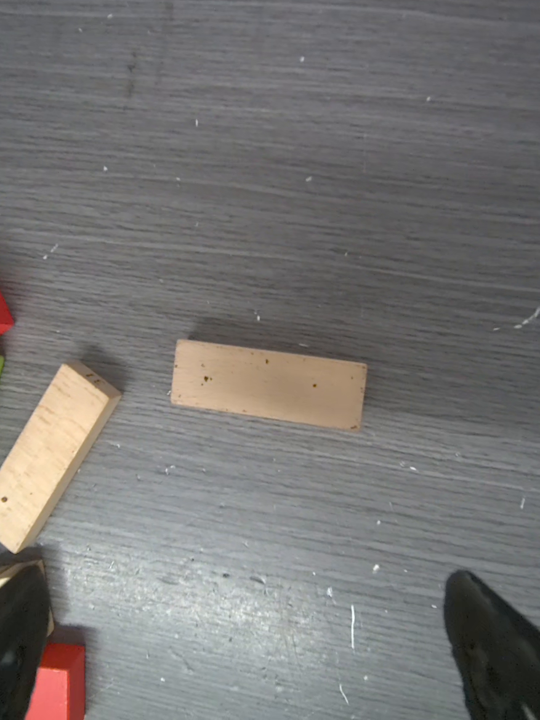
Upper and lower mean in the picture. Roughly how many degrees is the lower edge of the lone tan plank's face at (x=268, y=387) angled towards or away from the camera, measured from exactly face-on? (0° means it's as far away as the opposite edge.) 6 degrees away
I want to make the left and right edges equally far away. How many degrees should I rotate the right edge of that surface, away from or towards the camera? Turn it 5 degrees away from the camera
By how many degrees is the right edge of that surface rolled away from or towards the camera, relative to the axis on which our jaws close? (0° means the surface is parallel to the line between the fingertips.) 8 degrees towards
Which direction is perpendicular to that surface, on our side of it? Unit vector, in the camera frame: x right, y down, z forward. (-0.09, 0.04, -1.00)
